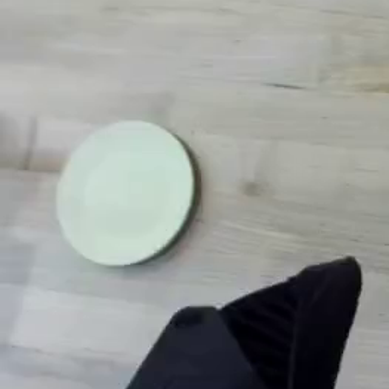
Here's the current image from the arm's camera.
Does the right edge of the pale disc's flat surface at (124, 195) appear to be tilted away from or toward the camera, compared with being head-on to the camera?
toward the camera
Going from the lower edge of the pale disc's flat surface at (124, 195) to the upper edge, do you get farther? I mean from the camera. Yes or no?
yes
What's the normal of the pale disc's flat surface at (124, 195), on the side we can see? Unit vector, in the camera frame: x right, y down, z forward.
x=-0.57, y=-0.19, z=-0.80
